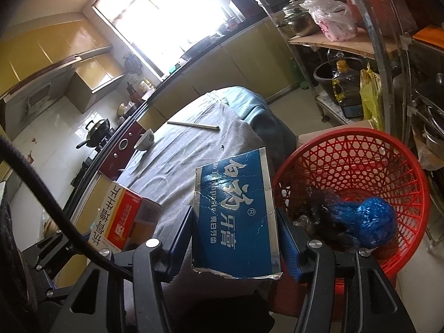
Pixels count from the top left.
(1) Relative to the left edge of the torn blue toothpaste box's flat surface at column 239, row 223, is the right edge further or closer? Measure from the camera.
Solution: closer
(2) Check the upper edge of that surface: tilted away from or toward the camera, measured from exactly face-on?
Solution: away
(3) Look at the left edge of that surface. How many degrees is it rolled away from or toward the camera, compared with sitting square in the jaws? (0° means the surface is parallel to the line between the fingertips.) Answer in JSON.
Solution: {"direction": "away", "degrees": 16}
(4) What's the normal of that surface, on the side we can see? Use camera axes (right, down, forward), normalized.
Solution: x=-0.31, y=-0.55, z=-0.77
